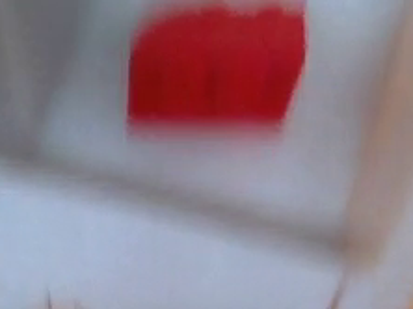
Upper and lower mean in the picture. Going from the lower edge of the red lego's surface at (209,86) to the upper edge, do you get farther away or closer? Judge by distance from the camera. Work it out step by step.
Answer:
Normal (right, down, forward): [0.04, 0.71, -0.71]
Result: closer
